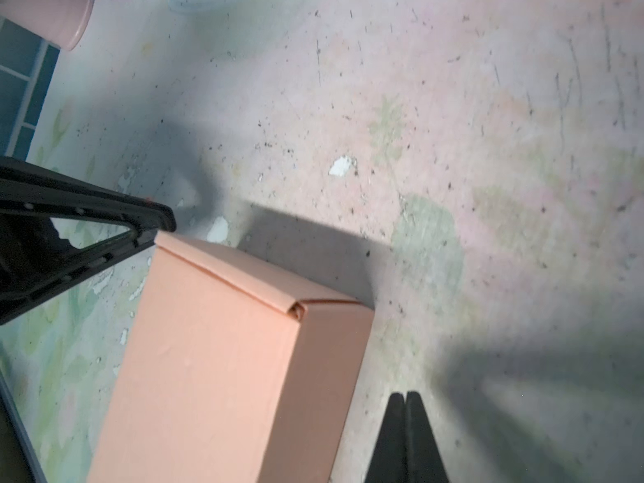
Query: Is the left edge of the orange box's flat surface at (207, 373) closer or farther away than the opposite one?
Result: farther away
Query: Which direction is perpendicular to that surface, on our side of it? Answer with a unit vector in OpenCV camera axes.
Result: [-0.65, -0.14, -0.75]
